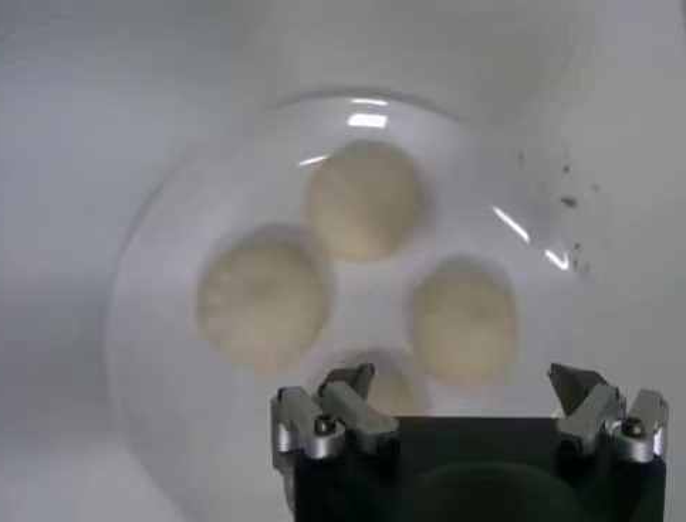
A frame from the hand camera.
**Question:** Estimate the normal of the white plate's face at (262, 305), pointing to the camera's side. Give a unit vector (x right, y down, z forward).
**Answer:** [0.07, -0.09, -0.99]

